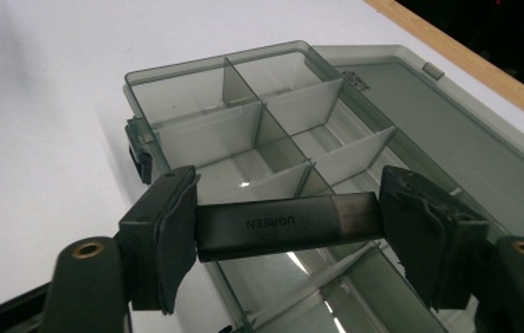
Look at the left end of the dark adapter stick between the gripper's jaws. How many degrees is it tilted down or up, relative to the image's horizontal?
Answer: 6 degrees down
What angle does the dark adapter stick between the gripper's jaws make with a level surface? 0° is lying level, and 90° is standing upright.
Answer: 6 degrees
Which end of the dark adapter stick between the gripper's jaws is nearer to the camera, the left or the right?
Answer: left
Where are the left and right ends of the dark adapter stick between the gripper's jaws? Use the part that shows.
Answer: [196, 235] and [381, 214]
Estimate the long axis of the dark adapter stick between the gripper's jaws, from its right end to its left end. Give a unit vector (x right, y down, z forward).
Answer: x=-0.99, y=0.08, z=-0.11
